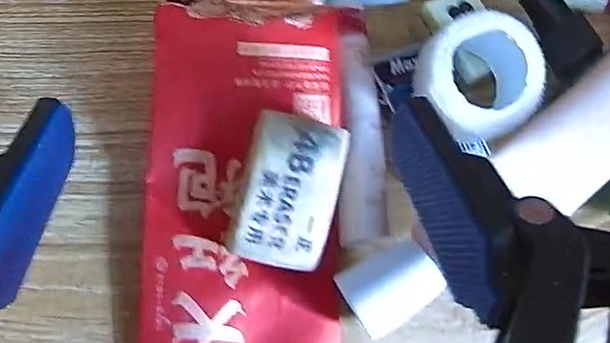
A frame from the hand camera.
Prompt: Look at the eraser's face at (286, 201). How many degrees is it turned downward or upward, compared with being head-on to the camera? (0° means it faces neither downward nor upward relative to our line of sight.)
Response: 5° down

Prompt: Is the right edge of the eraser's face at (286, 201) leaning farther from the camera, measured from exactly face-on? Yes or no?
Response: yes

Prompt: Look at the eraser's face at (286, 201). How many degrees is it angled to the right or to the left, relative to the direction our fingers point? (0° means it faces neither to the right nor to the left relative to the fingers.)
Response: 8° right

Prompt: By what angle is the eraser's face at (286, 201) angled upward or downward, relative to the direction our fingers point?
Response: 36° up

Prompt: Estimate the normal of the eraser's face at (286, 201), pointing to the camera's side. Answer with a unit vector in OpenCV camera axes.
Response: x=0.26, y=0.02, z=-0.97

